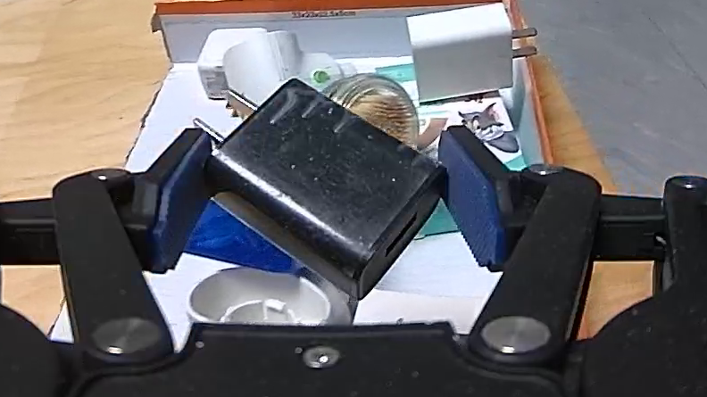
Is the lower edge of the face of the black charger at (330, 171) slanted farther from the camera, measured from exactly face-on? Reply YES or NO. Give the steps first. Normal (right, down, forward): (0.04, -0.49, -0.87)
Result: NO
